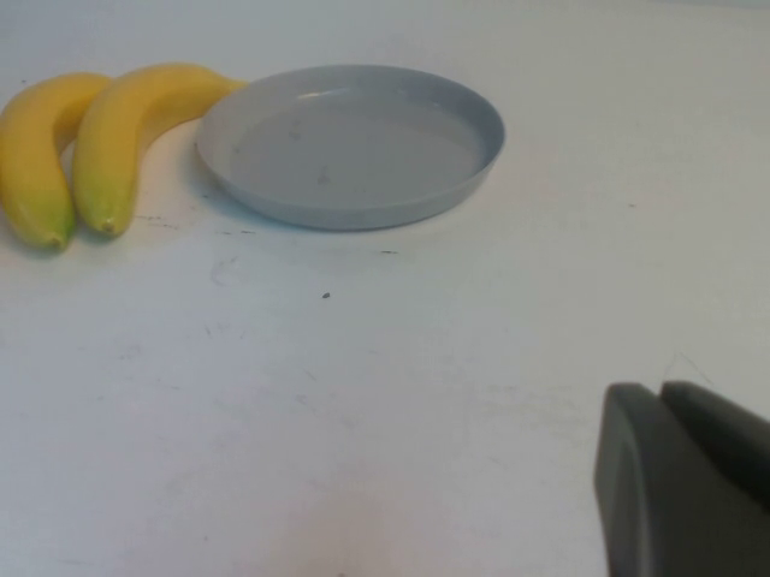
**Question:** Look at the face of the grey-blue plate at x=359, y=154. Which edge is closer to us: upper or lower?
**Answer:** Lower

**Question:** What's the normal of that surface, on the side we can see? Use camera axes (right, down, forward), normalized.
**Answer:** (0.02, -0.74, -0.67)

